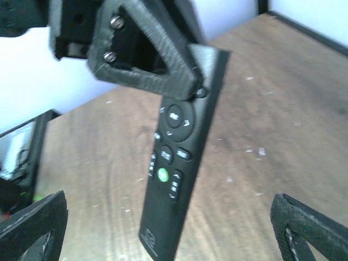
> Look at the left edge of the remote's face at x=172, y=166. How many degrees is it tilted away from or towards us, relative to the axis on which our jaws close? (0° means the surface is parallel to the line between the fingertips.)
Away from us by 43°
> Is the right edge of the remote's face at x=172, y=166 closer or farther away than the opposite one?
Closer
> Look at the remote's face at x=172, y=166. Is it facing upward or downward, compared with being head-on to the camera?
Downward
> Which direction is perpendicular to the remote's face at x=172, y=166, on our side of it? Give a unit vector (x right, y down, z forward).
(-0.69, 0.12, -0.71)
